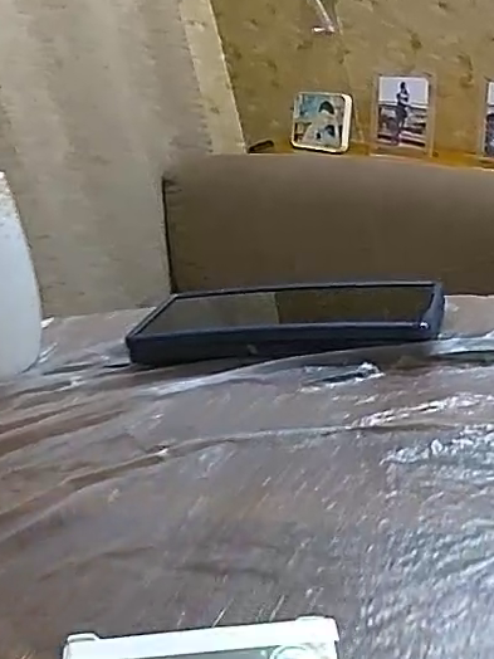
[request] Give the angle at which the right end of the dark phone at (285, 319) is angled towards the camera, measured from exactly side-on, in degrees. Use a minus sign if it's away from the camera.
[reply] 14
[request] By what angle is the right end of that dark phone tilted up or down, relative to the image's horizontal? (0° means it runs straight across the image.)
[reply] Up by 6 degrees
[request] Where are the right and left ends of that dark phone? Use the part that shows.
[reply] (445, 309) and (126, 340)
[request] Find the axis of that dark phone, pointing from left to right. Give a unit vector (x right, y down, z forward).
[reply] (0.96, -0.11, -0.27)
